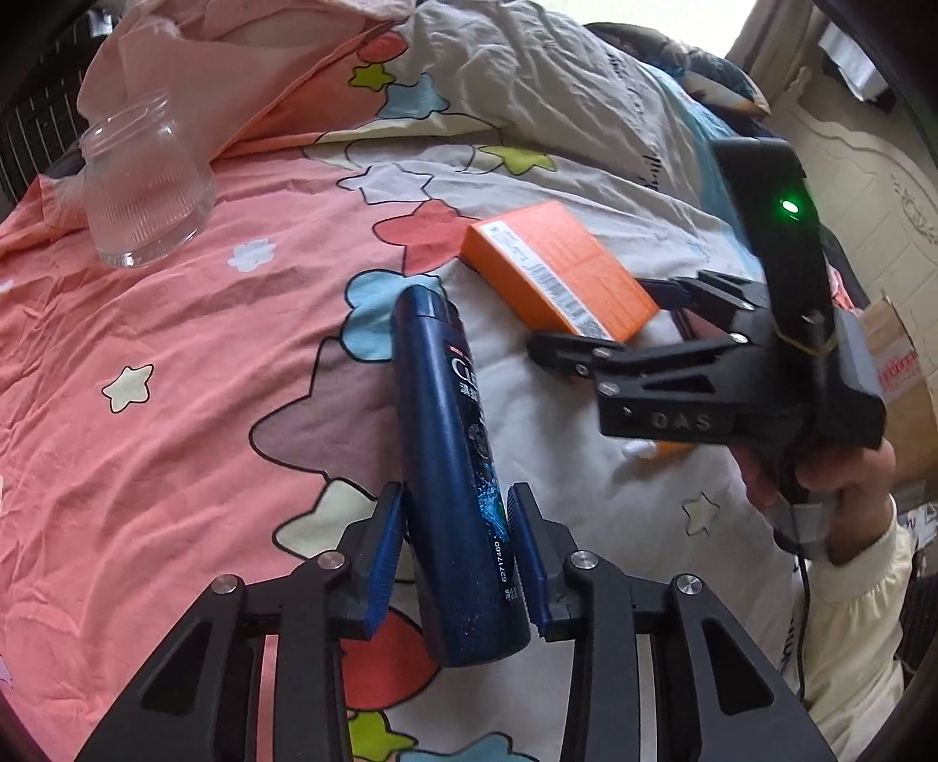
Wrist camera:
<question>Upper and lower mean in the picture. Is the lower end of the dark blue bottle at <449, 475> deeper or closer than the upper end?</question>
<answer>closer</answer>
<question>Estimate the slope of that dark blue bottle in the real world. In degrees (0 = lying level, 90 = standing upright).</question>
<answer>7 degrees</answer>
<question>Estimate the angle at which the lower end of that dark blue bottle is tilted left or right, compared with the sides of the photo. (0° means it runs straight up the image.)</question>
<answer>9 degrees right</answer>
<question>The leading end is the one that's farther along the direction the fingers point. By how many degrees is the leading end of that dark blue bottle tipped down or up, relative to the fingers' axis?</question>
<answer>45 degrees up</answer>
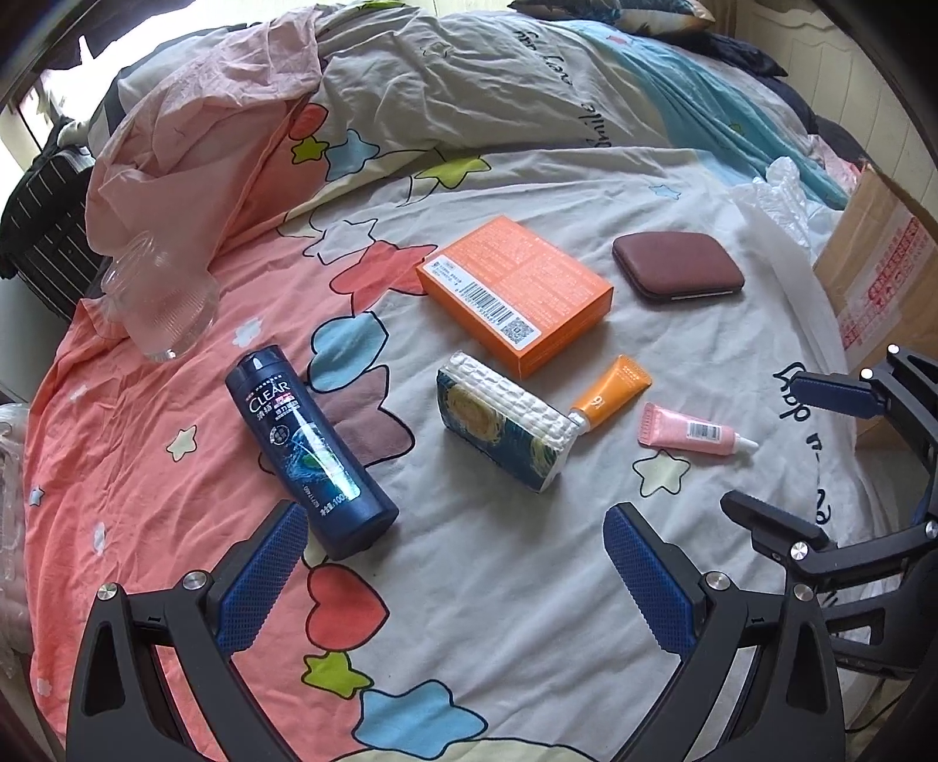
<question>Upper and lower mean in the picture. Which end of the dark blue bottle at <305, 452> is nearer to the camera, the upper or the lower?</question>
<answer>lower</answer>
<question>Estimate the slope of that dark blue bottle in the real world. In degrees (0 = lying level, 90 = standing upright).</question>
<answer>1 degree</answer>
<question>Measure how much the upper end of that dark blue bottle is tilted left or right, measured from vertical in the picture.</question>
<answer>32 degrees left</answer>
